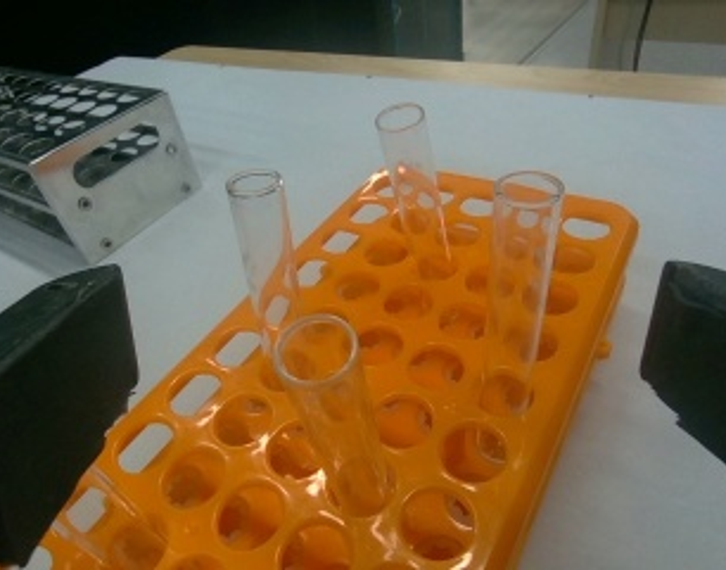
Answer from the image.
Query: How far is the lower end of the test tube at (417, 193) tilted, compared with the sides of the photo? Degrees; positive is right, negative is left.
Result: 14
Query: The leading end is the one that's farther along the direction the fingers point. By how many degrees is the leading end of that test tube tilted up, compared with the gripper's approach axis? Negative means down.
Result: -57
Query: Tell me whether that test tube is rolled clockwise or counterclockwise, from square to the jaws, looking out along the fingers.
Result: Counterclockwise
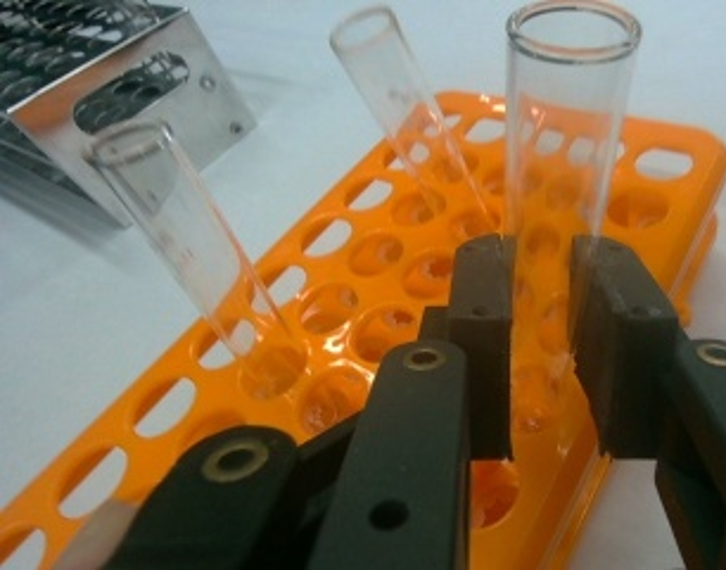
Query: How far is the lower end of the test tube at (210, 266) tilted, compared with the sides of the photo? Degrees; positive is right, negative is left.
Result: 33
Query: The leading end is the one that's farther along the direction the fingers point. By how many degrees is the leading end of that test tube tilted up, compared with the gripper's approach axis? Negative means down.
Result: -58
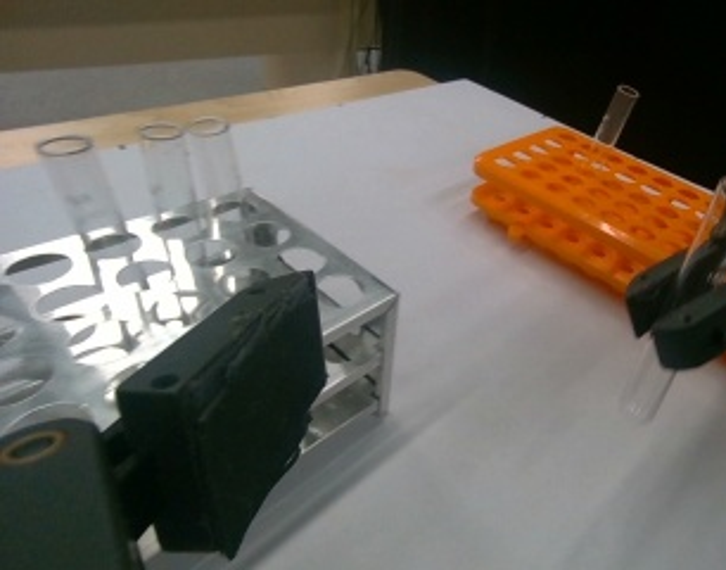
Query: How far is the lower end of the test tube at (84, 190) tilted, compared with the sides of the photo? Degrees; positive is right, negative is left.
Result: 24
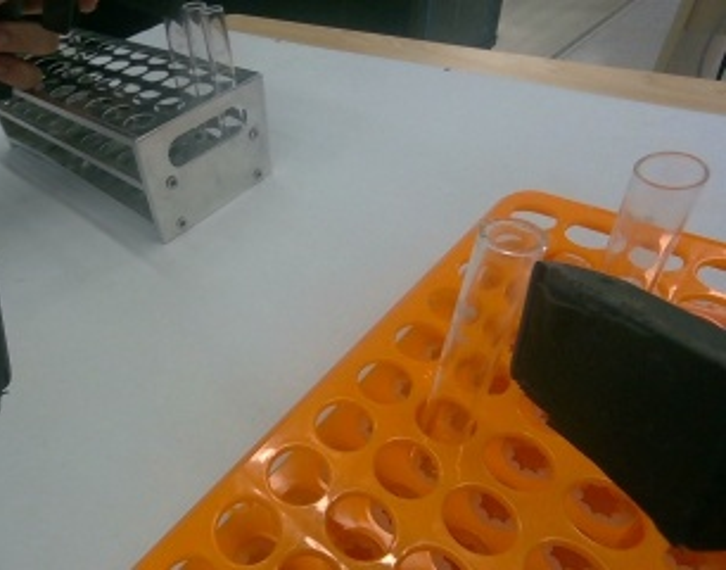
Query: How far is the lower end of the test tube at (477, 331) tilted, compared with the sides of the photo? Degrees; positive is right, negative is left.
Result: -20
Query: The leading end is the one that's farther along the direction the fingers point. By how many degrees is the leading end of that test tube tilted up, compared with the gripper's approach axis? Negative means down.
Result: -66
